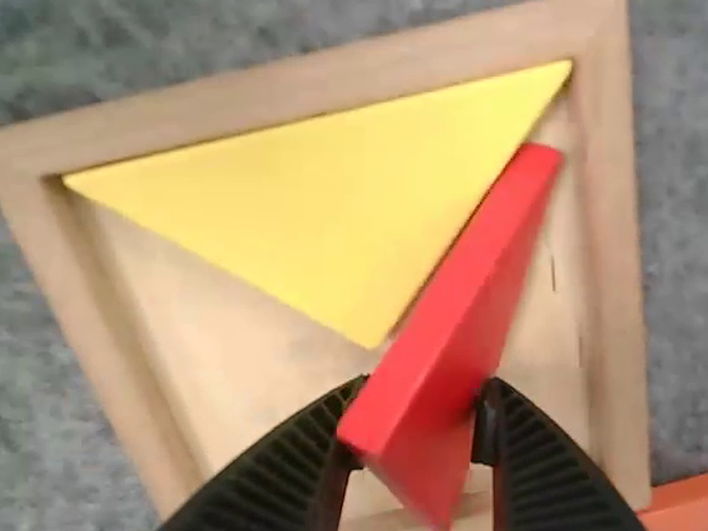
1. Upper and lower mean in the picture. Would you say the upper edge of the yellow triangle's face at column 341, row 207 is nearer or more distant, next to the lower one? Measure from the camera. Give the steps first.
Normal (right, down, forward): (0.00, 0.28, -0.96)
Result: nearer
